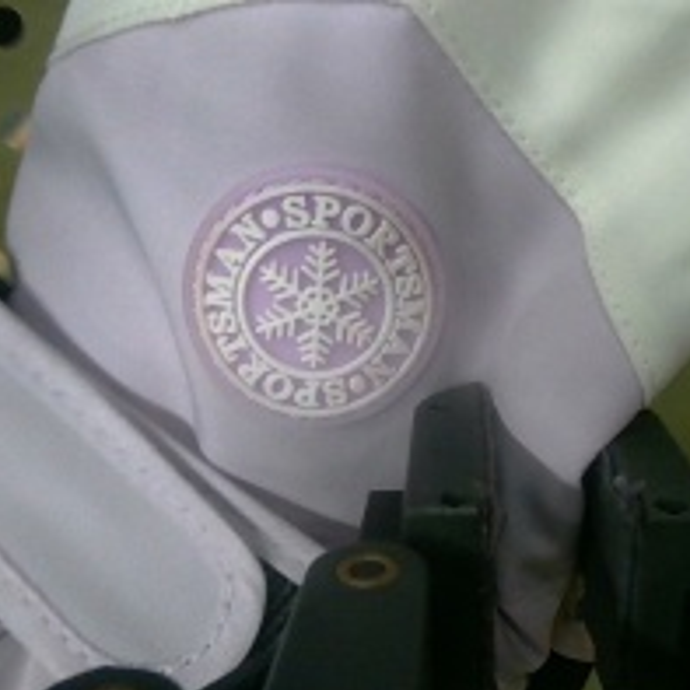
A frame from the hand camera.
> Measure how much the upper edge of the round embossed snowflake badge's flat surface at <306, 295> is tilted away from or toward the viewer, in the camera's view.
toward by 2°
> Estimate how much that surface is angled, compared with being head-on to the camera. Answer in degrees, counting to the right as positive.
-7
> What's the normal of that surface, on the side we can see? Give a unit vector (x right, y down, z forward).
(-0.07, 0.09, -0.99)
